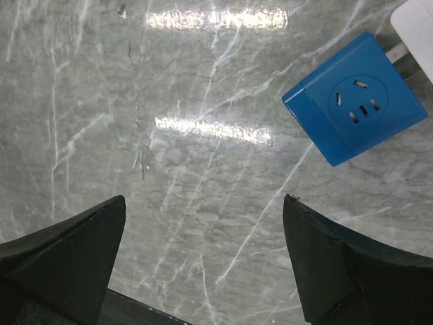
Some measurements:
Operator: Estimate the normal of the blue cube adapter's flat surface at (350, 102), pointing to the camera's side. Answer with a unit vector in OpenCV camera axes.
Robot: [-0.39, 0.39, -0.84]
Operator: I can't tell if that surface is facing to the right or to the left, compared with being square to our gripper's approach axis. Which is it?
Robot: To the left
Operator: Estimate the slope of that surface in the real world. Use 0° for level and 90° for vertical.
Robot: 1°
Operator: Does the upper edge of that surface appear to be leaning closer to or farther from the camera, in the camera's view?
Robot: Closer to the camera
